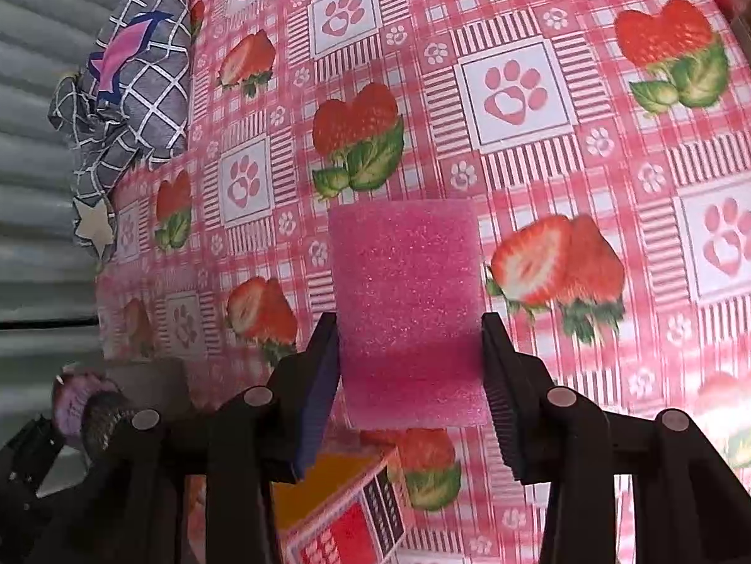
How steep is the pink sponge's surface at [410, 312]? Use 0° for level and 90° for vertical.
20 degrees.

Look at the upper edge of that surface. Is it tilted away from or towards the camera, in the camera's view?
Towards.

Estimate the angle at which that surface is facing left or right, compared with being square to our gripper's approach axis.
Left by 2 degrees.

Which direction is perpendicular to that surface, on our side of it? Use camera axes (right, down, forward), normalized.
x=-0.12, y=0.12, z=-0.99

